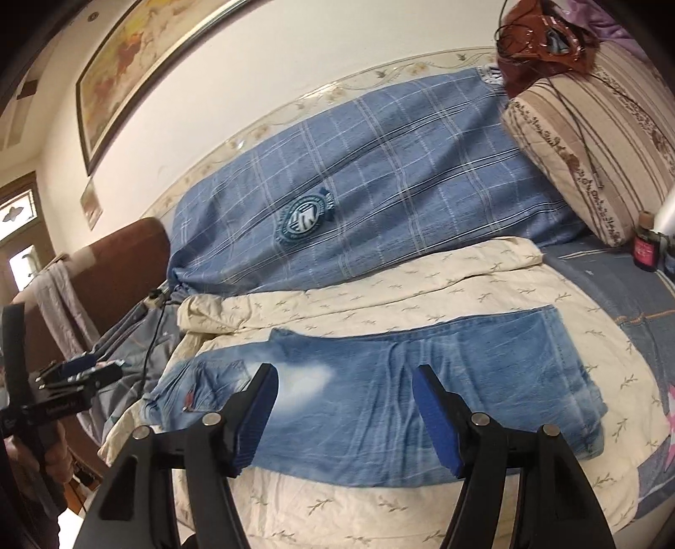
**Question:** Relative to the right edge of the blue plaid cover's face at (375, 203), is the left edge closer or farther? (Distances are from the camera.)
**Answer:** farther

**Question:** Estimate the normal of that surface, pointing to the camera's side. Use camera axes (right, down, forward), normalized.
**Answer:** x=-0.37, y=0.02, z=-0.93

